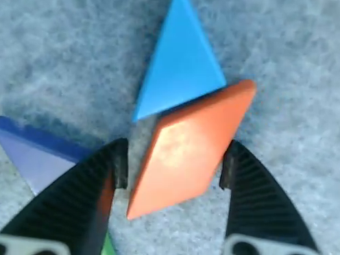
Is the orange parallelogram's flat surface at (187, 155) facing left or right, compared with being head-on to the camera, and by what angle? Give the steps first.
Normal (right, down, forward): (0.03, 0.56, -0.83)
Result: 6 degrees right

